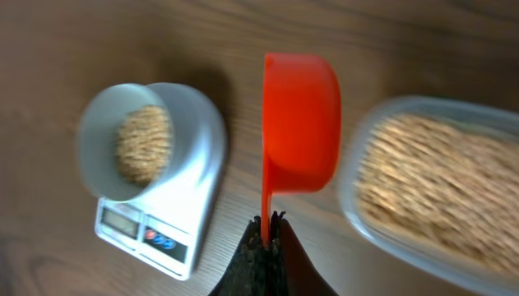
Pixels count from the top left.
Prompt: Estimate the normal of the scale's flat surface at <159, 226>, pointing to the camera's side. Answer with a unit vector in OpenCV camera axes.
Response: [-0.34, 0.02, -0.94]

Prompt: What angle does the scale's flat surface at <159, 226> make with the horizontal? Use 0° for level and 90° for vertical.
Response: 5 degrees

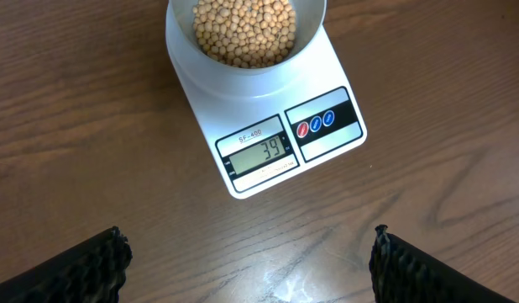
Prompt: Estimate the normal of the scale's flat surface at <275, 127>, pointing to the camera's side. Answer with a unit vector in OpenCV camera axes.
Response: [0.16, 0.03, -0.99]

